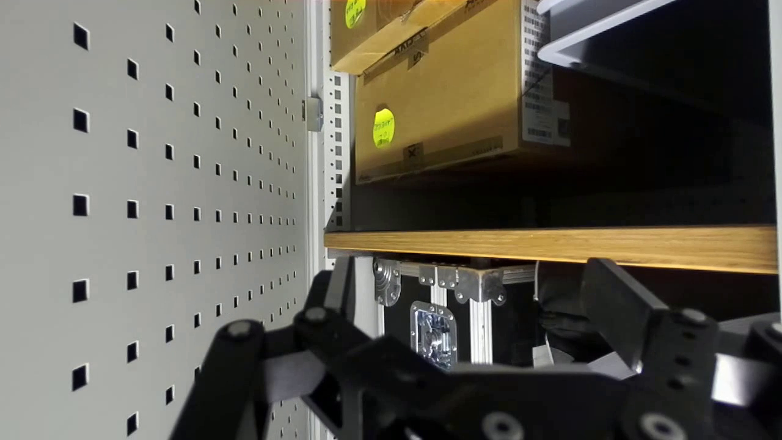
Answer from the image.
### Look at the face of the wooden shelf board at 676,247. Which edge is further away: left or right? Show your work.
Normal (right, down, forward): x=-0.87, y=-0.05, z=-0.50
Result: the left edge

